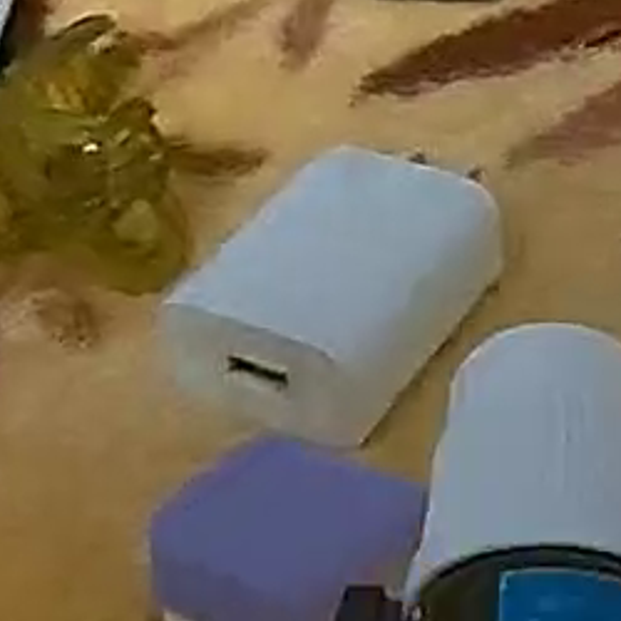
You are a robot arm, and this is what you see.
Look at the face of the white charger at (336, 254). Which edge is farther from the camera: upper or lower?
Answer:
Upper.
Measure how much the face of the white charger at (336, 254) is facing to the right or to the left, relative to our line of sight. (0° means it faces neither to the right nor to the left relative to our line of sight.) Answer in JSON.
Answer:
{"direction": "left", "degrees": 10}
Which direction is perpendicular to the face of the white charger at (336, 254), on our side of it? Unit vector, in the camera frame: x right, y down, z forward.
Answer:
(-0.13, -0.73, -0.67)
